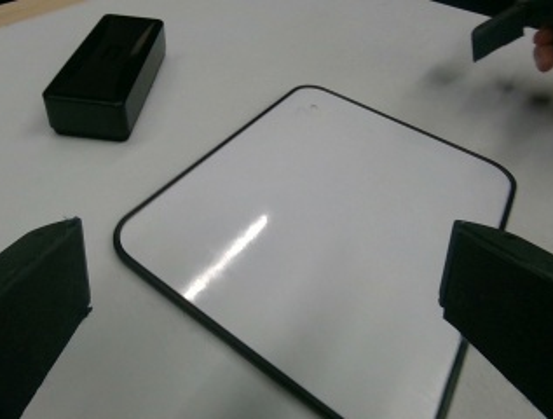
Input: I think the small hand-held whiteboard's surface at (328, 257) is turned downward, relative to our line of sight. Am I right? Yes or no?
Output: No.
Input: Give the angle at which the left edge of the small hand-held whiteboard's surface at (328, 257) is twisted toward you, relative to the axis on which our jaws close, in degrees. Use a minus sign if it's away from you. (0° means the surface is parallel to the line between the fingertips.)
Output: 4
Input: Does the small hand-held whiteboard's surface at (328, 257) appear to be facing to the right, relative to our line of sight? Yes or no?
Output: Yes.
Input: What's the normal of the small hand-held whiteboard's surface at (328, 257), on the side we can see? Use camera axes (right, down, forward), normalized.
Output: (0.17, -0.67, -0.73)
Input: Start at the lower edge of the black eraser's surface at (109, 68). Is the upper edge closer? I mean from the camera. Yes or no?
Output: No.
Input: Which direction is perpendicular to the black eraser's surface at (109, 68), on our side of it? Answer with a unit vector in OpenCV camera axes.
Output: (0.17, -0.65, -0.74)
